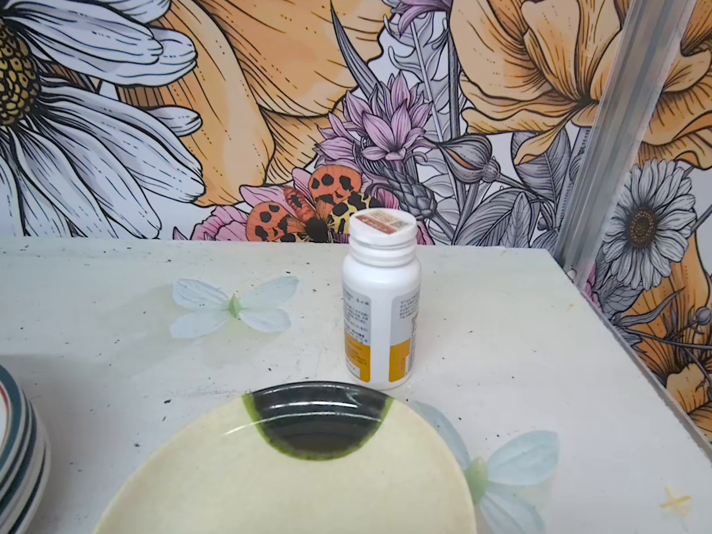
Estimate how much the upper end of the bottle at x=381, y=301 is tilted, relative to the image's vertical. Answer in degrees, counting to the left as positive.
0
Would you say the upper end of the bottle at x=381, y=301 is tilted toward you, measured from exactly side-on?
yep
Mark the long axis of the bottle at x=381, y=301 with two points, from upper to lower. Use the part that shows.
x=380, y=208 and x=381, y=389
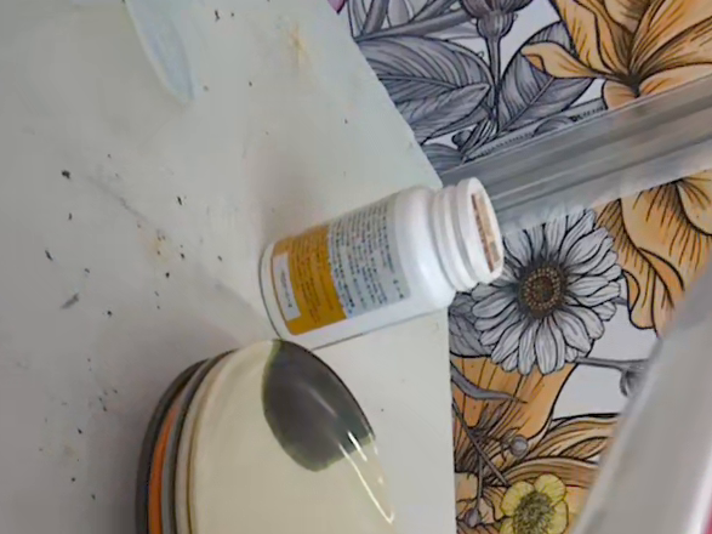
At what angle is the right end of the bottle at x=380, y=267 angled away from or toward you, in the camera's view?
19° toward
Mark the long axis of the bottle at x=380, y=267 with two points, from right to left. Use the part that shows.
x=496, y=219 and x=267, y=313
